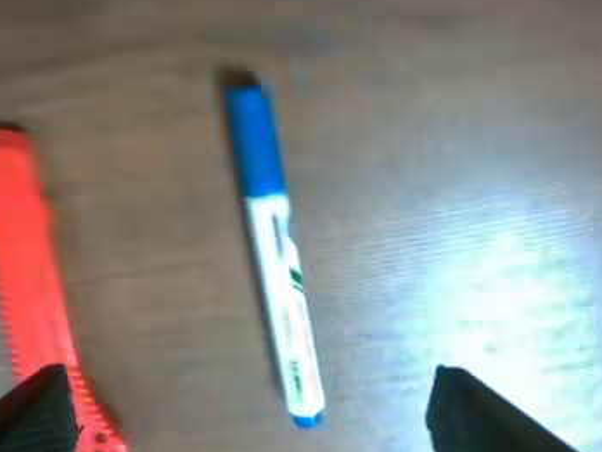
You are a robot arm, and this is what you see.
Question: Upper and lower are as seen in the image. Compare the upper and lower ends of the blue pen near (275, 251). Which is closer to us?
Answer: upper

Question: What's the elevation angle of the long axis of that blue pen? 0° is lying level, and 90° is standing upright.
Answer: 0°

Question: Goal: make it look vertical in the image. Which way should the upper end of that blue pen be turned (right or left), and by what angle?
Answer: turn it right by 11°

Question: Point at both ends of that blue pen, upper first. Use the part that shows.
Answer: (243, 86) and (310, 427)

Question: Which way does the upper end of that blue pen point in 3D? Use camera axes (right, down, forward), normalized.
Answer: x=-0.16, y=-0.92, z=-0.35

